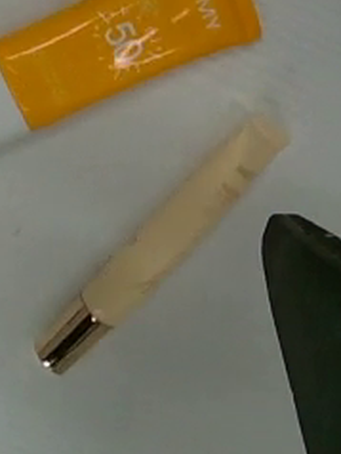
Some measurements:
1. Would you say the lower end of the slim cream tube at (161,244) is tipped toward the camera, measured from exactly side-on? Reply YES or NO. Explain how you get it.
Ends: lower (45,366); upper (275,123)
Axis, upper to lower (right, down, forward): x=-0.68, y=0.71, z=0.17
Result: NO
